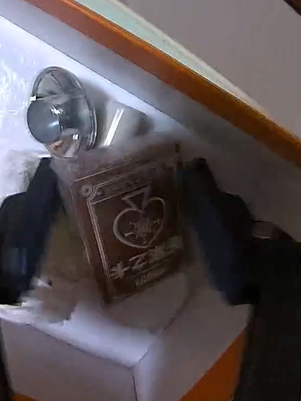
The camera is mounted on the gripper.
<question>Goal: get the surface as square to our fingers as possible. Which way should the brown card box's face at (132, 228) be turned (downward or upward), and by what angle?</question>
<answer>turn it 17 deg down</answer>
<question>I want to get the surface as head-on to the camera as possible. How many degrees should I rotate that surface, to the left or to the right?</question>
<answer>turn it 26 deg left</answer>
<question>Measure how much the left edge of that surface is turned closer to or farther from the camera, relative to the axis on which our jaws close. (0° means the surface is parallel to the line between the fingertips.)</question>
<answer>22 deg closer</answer>
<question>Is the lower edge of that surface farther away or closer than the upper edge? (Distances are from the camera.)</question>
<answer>farther away</answer>
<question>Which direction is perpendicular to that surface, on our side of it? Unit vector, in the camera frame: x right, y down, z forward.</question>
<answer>[0.45, 0.29, -0.84]</answer>
